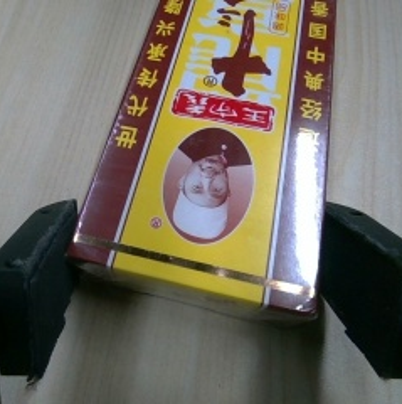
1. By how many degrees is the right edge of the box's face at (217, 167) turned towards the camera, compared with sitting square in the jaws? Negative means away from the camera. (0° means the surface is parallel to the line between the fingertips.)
1
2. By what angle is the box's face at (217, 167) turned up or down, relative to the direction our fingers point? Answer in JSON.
{"direction": "up", "degrees": 41}
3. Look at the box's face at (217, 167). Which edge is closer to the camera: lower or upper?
the lower edge
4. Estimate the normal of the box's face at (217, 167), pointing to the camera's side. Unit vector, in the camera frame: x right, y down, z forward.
(0.08, -0.40, -0.91)
